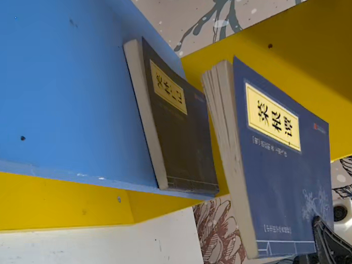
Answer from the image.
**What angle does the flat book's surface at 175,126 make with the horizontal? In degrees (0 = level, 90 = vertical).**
4 deg

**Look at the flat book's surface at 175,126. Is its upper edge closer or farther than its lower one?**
farther

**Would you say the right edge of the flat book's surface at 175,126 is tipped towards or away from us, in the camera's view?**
away

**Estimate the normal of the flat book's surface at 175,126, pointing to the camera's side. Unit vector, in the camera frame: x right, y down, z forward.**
x=0.90, y=-0.28, z=-0.33

